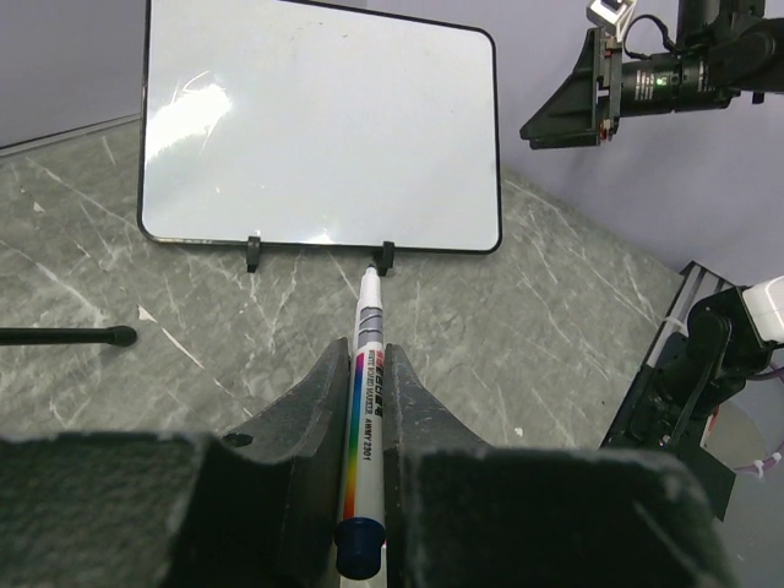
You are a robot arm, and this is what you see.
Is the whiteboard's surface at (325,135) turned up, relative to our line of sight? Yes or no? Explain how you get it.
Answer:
Normal (right, down, forward): x=0.25, y=-0.08, z=-0.97
Result: Yes
